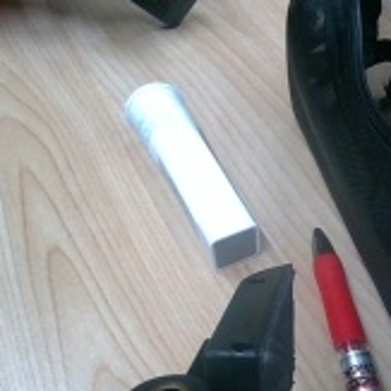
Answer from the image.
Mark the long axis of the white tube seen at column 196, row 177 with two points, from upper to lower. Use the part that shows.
column 140, row 87 and column 247, row 259
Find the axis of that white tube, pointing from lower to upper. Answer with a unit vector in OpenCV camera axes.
(-0.38, -0.65, 0.65)
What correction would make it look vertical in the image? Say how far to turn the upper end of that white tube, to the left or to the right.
Turn it right by 32 deg
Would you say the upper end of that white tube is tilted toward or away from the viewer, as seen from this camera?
Away
